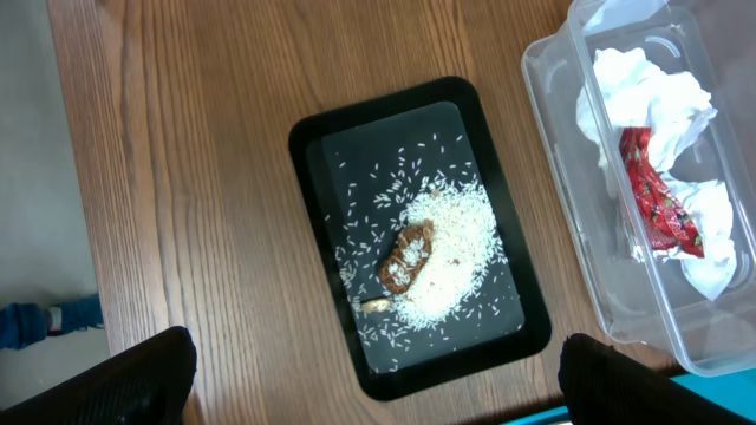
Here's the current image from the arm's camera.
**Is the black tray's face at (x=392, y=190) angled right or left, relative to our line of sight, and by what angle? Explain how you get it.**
Normal (right, down, forward): [0.01, -0.05, -1.00]
Result: right by 2 degrees

